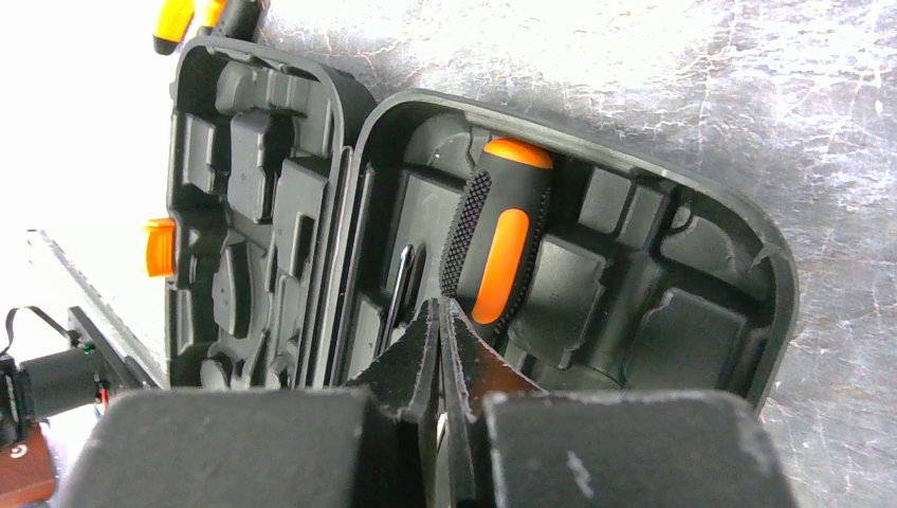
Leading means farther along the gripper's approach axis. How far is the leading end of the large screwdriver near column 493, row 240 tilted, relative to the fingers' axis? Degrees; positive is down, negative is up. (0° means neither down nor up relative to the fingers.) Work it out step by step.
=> Ends: upper column 515, row 139; lower column 471, row 338
Axis, lower to upper (right, down, forward): (0.20, -0.97, -0.17)
Fingers: (0.00, -0.77, 0.64)
Result: -50
